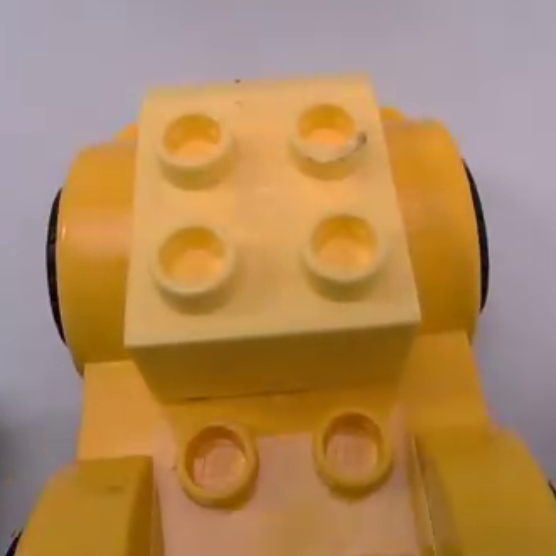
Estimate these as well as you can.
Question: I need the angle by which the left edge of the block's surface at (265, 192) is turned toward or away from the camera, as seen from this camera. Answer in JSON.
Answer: {"direction": "away", "degrees": 4}

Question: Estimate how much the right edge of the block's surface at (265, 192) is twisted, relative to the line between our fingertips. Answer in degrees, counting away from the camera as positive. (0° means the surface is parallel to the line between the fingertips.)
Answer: -1

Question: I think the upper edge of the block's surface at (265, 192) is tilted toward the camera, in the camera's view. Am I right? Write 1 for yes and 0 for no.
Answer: 0

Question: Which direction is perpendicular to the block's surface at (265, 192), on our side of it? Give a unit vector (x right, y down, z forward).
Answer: (-0.05, -0.40, -0.91)

